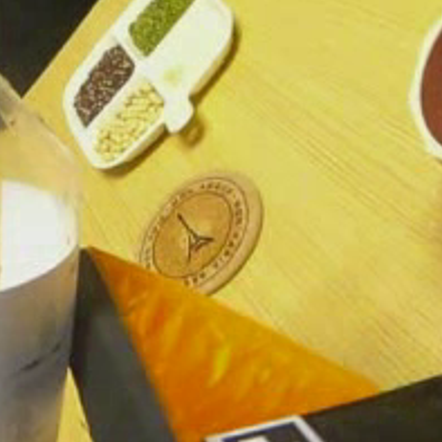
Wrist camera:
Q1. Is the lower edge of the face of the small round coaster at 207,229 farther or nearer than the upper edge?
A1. nearer

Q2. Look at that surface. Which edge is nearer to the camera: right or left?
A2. right

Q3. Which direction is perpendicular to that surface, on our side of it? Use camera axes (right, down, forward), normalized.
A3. x=-0.55, y=-0.40, z=-0.73

